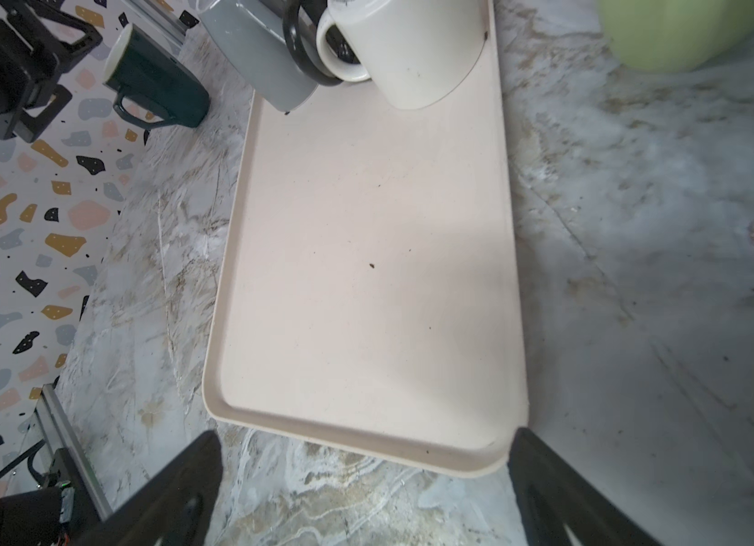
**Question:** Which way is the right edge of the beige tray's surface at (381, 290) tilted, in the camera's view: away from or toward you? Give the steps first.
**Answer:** Normal (right, down, forward): x=-0.52, y=-0.26, z=-0.82
Result: toward

